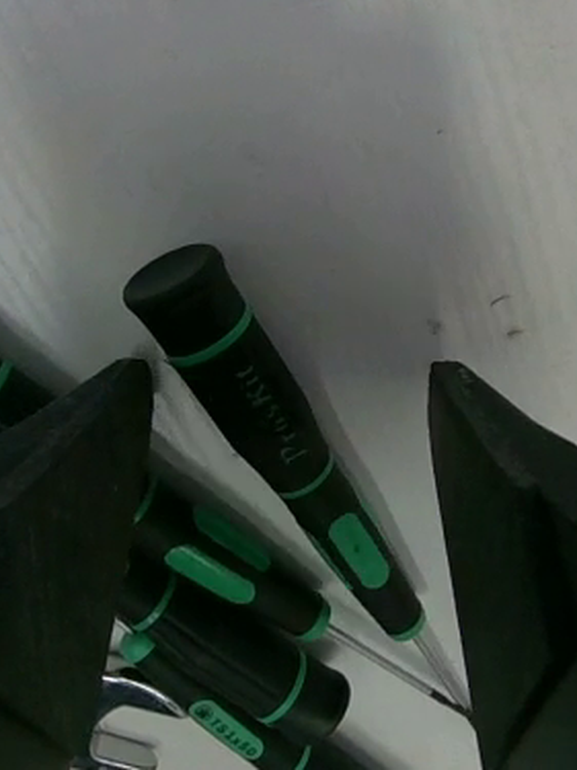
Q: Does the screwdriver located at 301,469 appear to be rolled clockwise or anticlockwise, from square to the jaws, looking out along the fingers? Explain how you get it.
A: Ends: upper 155,259; lower 462,700
Axis, lower to upper (right, down, forward): x=-0.47, y=-0.71, z=-0.53
Fingers: x=0.02, y=-0.84, z=0.54
Result: anticlockwise
